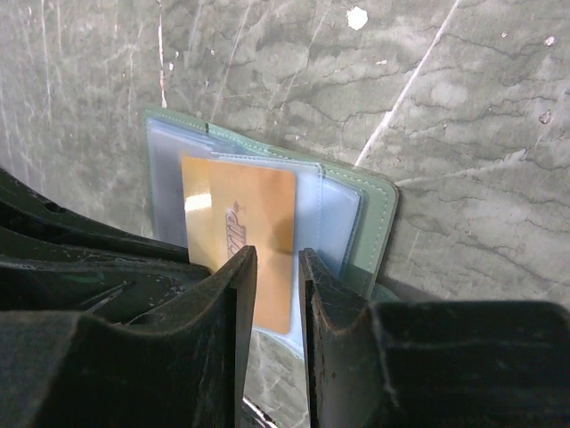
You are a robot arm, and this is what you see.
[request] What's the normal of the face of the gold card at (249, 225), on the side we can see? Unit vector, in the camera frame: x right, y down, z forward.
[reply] [-0.51, 0.33, -0.79]
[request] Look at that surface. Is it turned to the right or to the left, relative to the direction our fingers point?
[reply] left
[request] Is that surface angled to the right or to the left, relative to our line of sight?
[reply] left
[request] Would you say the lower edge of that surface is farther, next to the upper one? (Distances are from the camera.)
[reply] yes
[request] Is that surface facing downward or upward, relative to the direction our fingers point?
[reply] up
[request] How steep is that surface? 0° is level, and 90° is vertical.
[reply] 10°
